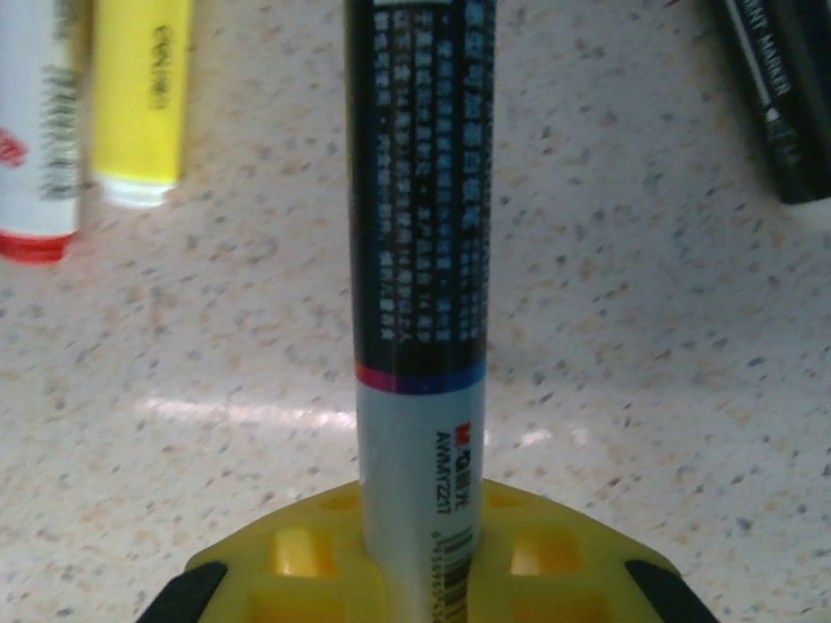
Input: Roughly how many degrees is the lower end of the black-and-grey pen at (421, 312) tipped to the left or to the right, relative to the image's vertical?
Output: 0°
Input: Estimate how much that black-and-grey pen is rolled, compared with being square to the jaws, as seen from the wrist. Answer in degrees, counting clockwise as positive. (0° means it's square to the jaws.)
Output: 0
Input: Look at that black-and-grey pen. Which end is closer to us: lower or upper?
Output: Upper
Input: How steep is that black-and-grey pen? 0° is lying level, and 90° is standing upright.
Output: 3°
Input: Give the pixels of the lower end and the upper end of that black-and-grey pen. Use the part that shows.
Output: (423, 622) and (418, 0)
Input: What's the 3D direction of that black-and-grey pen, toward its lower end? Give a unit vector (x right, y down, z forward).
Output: [0.01, 0.97, 0.24]
